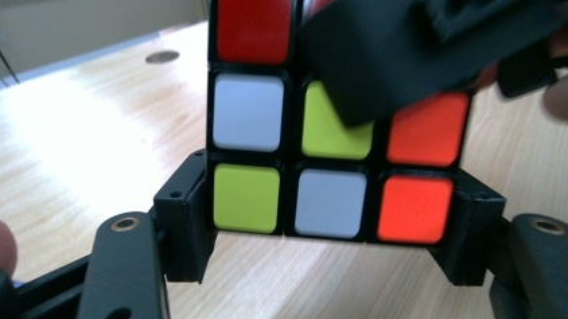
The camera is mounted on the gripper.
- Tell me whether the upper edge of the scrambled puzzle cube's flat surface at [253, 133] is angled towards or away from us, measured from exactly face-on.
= towards us
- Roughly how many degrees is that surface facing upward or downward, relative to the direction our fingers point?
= upward by 4°
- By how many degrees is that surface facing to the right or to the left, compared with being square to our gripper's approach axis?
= to the left by 4°
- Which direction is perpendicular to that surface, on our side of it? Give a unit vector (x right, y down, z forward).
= (-0.06, 0.25, -0.97)
